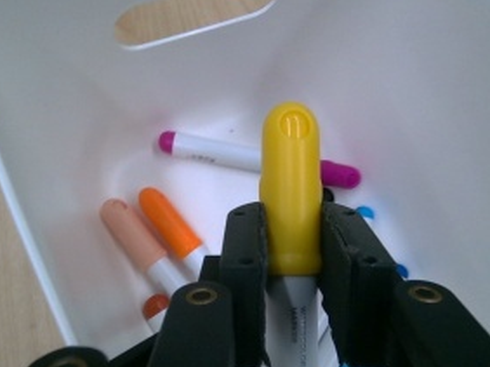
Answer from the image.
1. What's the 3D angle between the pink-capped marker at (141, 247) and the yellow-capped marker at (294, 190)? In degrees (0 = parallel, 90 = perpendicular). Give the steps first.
Ends: upper (105, 201); lower (177, 290)
Axis, lower to upper (right, down, forward): [-0.64, -0.77, 0.10]
Other ends: upper (298, 103); lower (291, 276)
Other axis, lower to upper: [0.07, -0.95, 0.32]
Result: 45 degrees.
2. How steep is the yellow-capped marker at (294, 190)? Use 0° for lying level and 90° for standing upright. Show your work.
Ends: lower (291, 276); upper (298, 103)
Axis, upper to lower (right, down, forward): [-0.07, 0.95, -0.32]
Up: [0.16, -0.33, -0.93]
Result: 2 degrees.
